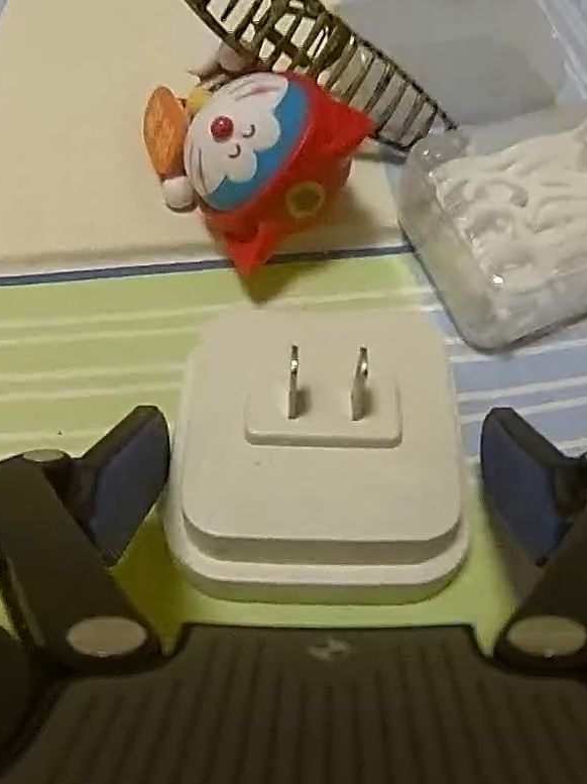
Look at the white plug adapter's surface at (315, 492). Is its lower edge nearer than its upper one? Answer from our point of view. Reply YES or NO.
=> YES
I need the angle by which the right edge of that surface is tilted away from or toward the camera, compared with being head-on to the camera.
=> 0°
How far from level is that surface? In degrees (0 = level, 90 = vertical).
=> 4°
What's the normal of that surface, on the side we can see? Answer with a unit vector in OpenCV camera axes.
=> (-0.02, -0.52, -0.85)
